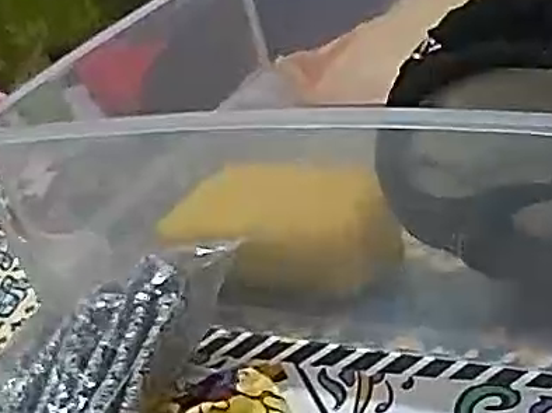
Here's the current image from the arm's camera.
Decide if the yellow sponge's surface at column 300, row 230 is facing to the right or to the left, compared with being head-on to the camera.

Left.

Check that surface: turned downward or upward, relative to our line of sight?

Down.

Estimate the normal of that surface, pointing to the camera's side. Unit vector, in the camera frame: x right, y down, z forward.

[-0.46, 0.60, -0.65]

